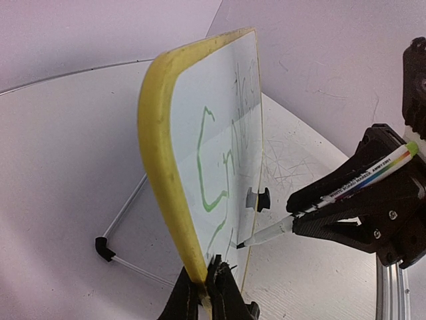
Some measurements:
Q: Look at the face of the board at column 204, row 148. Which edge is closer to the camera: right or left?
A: Left.
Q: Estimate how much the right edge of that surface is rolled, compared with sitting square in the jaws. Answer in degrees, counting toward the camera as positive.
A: -73
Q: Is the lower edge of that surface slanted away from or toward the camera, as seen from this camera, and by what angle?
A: 2 degrees toward.
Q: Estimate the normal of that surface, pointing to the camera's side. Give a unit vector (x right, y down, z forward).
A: (0.96, 0.00, -0.28)
